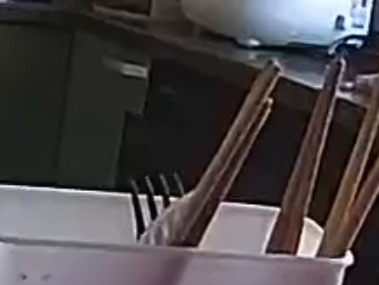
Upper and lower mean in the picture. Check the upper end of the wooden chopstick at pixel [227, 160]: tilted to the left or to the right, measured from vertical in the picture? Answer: Right
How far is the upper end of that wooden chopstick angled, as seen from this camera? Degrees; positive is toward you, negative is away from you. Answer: 6
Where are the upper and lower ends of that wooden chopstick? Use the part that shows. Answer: [276, 71] and [177, 249]
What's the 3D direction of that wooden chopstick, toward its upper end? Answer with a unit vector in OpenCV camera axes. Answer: [0.48, -0.87, -0.11]
